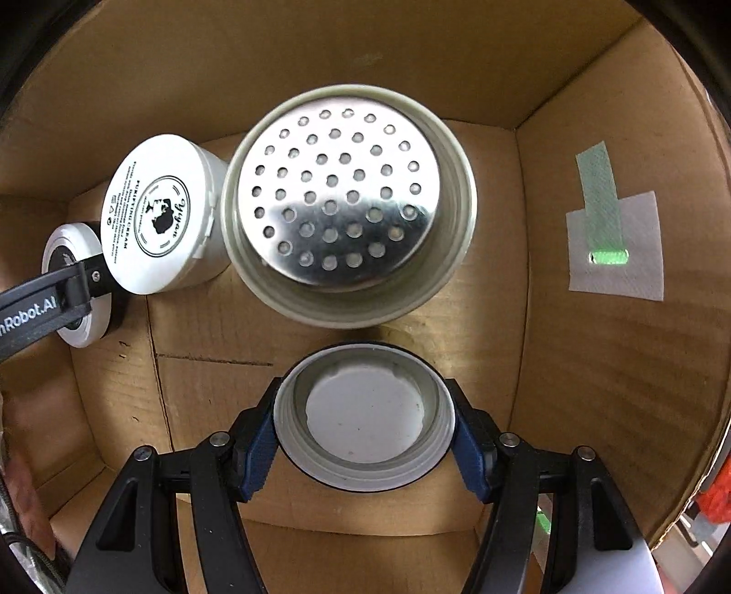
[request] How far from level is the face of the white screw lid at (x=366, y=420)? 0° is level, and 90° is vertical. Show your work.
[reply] Normal (right, down, forward): x=0.00, y=0.04, z=-1.00
Up: x=-0.04, y=0.11, z=-0.99
Result: 4°
